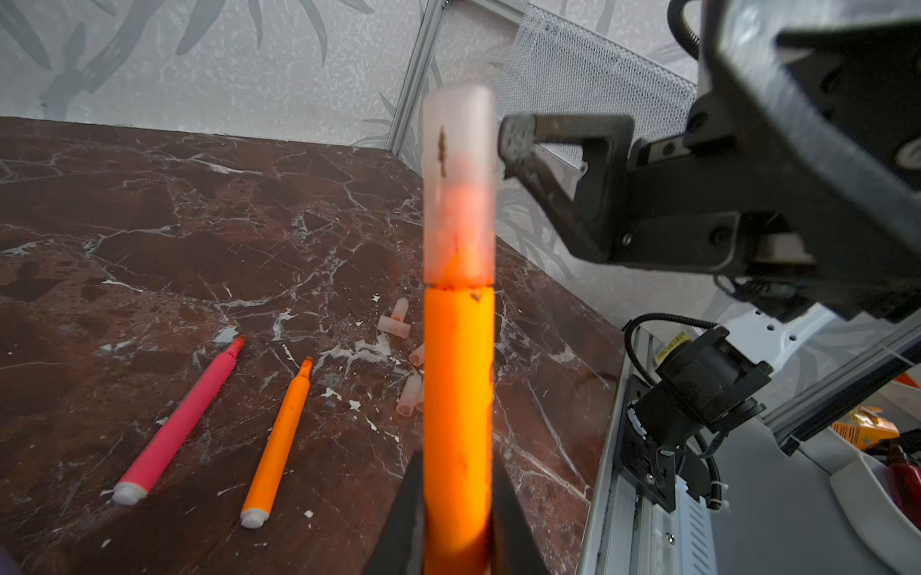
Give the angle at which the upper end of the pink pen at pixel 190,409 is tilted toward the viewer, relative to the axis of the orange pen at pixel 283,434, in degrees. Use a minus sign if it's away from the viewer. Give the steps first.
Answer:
Ends: upper 244,337; lower 121,504
Axis, lower to upper (right, down, forward): [-0.01, -0.57, 0.82]
Other ends: upper 309,357; lower 251,528
Other axis, lower to upper: [-0.09, -0.60, 0.79]
Result: 1
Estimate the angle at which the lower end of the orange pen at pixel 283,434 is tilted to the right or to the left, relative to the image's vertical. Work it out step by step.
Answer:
Ends: lower 251,528; upper 309,357
Result: left by 19°
